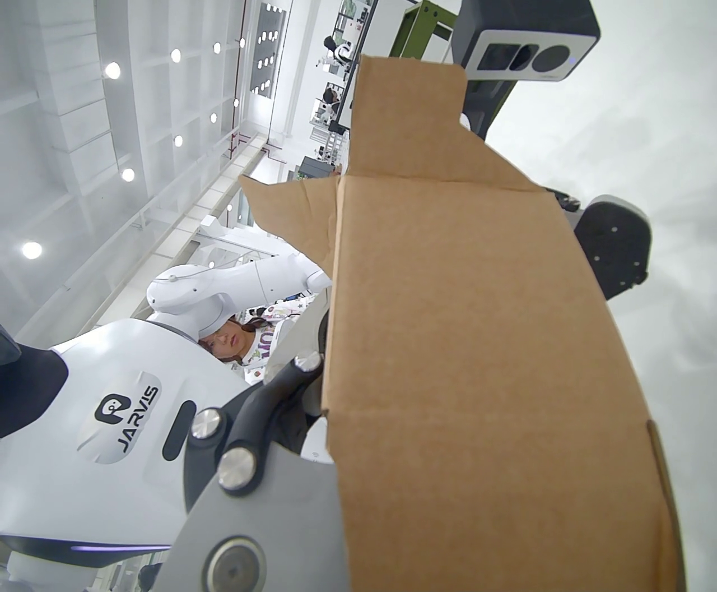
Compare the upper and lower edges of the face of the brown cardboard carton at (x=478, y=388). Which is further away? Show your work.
Normal (right, down, forward): x=0.07, y=-0.46, z=-0.88
Result: upper
